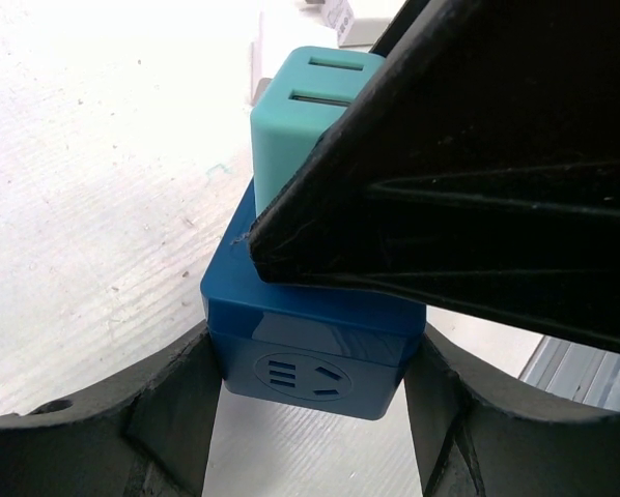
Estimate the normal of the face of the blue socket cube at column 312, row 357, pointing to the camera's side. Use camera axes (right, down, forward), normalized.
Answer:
x=-0.19, y=0.70, z=-0.69
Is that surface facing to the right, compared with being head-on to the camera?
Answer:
No
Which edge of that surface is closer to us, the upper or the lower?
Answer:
The upper edge
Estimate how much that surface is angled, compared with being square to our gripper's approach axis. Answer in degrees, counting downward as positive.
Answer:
-3
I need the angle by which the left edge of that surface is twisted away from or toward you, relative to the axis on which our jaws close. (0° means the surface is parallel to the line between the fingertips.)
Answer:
9° away from me
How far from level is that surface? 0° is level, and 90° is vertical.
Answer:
72°
